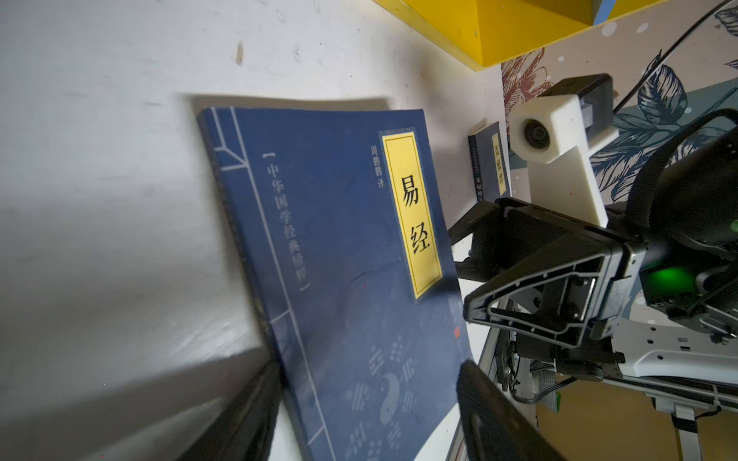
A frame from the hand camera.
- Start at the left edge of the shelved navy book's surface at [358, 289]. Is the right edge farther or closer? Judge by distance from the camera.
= Farther
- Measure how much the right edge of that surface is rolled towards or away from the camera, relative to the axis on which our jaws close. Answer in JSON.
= {"direction": "away", "degrees": 45}
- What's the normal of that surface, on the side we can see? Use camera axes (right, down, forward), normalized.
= [0.72, -0.03, -0.70]
